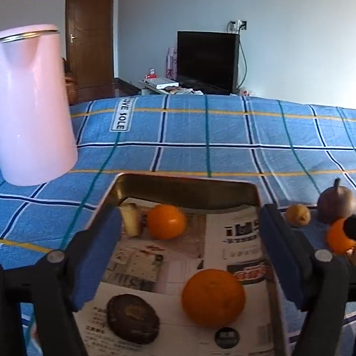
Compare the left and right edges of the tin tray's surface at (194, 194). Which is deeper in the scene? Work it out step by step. Normal (right, down, forward): [-0.16, 0.61, -0.78]
Result: left
